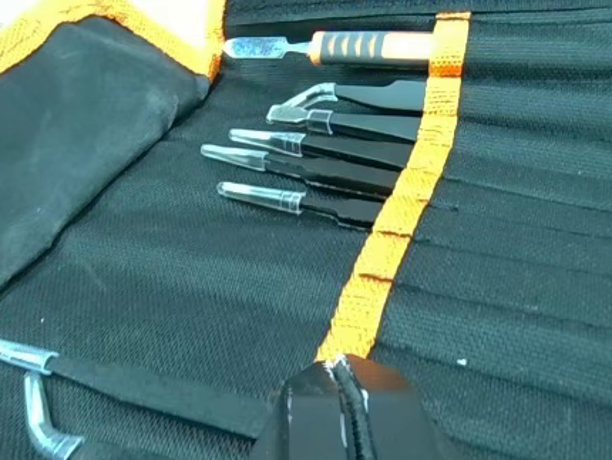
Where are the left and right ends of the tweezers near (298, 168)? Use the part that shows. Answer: (201, 149) and (395, 186)
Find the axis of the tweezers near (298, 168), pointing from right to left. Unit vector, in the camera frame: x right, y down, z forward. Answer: (-0.88, -0.21, 0.43)
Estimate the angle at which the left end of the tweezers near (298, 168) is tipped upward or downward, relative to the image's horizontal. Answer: Up by 11 degrees
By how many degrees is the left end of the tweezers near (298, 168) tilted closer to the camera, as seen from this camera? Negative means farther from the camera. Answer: -28
